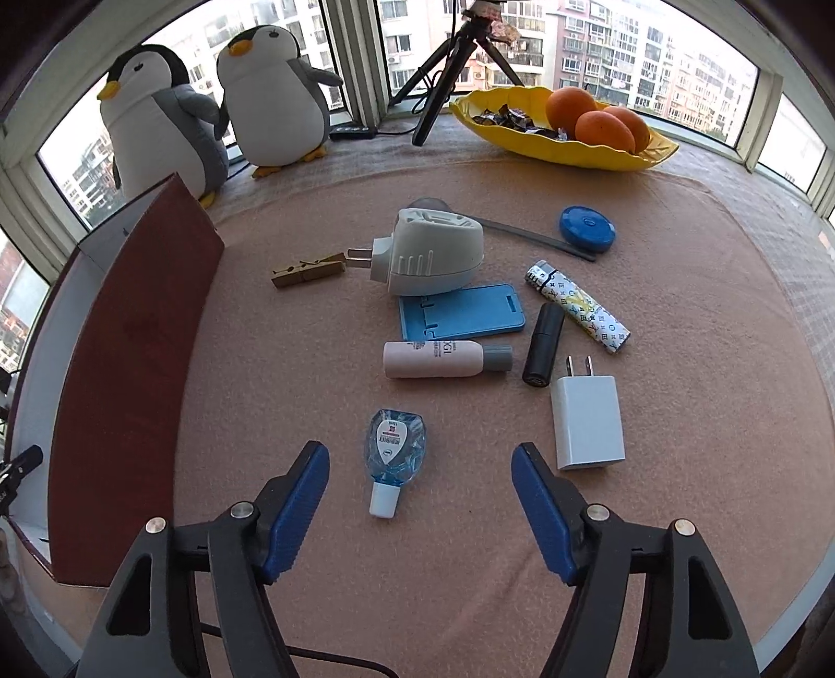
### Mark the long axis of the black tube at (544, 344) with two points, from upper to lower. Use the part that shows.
(553, 302) and (534, 386)

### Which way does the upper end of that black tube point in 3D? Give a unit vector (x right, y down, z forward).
[0.38, -0.83, 0.42]

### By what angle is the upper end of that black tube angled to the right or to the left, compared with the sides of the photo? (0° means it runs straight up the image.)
right by 13°

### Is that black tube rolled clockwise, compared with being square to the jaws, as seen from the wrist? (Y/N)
Y

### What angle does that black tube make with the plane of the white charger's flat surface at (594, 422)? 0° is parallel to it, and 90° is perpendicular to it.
1°

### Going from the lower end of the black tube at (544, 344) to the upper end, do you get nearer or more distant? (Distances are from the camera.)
more distant

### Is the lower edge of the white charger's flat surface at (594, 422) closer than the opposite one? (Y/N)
Y

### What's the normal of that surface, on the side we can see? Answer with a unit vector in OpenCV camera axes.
[-0.11, -0.51, -0.85]

